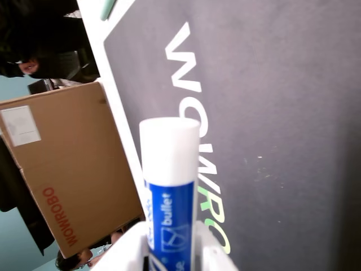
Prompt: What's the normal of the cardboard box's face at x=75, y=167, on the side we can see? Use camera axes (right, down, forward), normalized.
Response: [0.55, 0.12, -0.83]

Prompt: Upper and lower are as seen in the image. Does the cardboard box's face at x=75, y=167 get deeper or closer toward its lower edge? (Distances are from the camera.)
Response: deeper

